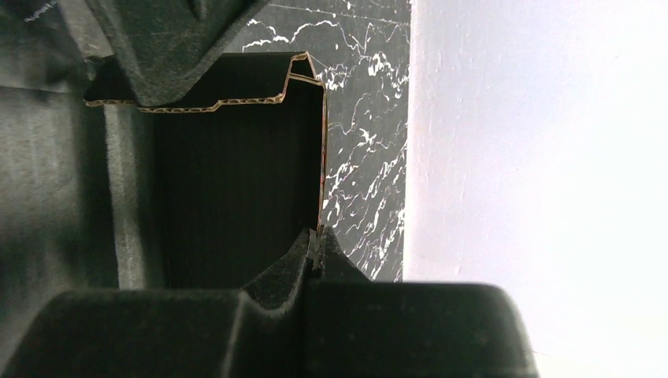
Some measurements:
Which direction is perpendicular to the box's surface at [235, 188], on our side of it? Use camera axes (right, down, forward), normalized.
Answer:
[-0.22, 0.20, -0.96]
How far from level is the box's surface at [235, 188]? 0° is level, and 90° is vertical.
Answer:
77°.
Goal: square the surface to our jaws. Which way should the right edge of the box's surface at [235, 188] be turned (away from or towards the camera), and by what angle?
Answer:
Turn it 13° away from the camera.
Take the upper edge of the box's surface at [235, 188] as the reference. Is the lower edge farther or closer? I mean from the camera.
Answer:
Farther.
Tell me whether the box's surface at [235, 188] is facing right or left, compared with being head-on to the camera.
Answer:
Left.
